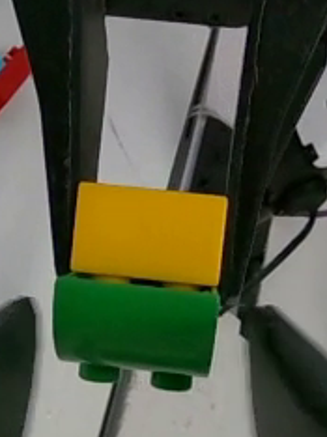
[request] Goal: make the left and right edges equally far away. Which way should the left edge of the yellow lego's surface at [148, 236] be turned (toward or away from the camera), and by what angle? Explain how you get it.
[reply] Normal (right, down, forward): [-0.05, 0.02, -1.00]
Result: turn it 4° toward the camera
